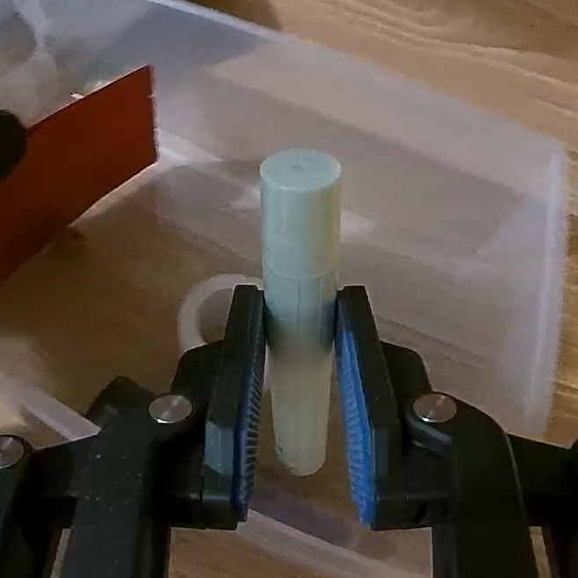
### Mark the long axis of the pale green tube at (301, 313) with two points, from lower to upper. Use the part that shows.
(301, 476) and (301, 148)

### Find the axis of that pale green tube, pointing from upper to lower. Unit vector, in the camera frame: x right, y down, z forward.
x=0.01, y=0.81, z=0.59

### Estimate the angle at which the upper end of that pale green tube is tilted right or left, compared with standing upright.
Left by 15°

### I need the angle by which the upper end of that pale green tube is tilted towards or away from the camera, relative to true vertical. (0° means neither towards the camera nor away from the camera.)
Away by 19°

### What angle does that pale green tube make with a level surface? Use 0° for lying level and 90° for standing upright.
67°

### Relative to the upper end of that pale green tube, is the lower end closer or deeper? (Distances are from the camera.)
Deeper

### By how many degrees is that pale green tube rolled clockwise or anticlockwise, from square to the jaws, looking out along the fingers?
Anticlockwise by 1°

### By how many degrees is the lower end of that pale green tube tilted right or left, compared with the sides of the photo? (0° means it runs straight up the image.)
0°

